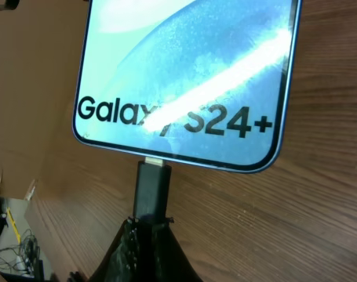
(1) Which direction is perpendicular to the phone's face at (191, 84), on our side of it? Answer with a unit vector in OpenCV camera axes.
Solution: (-0.32, -0.06, -0.95)
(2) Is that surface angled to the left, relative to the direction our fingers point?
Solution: yes
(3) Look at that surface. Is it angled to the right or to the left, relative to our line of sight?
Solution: to the left
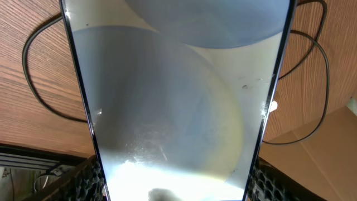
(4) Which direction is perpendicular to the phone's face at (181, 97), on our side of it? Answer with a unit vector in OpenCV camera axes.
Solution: (-0.07, 0.40, -0.91)
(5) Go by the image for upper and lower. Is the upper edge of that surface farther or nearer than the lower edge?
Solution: nearer
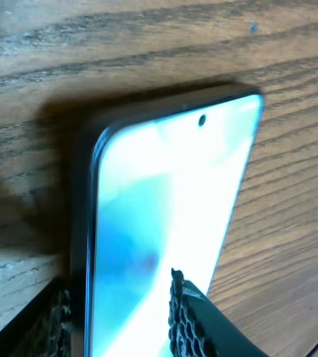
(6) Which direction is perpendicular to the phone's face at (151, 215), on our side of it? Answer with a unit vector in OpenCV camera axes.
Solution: (0.61, 0.42, -0.67)
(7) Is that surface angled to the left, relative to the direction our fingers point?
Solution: no
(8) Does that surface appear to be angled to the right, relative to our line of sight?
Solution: yes
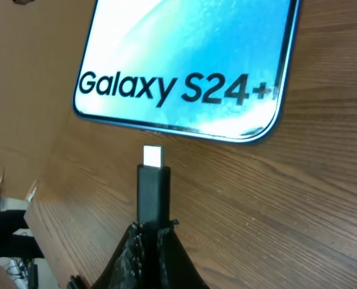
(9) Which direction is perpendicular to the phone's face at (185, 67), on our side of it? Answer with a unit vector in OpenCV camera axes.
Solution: (-0.39, -0.17, -0.90)
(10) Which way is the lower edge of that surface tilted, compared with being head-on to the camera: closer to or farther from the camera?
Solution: closer to the camera
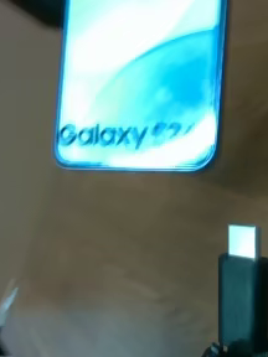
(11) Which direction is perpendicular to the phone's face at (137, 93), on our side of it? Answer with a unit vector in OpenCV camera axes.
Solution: (-0.51, -0.14, -0.85)
